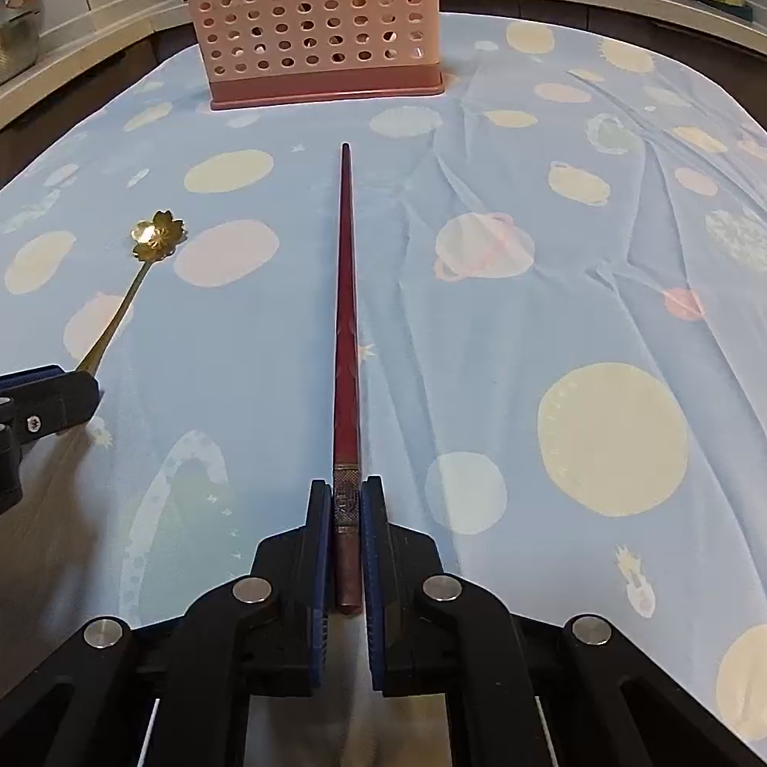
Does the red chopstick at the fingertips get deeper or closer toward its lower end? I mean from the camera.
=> Closer.
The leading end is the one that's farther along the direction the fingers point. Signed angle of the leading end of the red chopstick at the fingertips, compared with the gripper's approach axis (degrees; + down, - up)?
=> -36
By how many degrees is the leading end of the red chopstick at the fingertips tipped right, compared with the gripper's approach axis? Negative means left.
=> 0
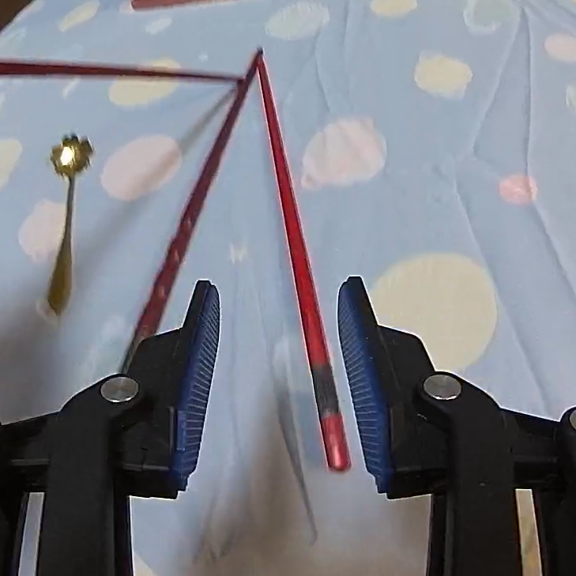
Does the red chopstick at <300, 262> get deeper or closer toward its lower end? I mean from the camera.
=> Closer.
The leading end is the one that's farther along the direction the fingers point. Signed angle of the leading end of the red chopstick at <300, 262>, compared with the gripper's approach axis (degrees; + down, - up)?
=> -31
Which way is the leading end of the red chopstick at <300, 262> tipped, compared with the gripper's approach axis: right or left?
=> Left.
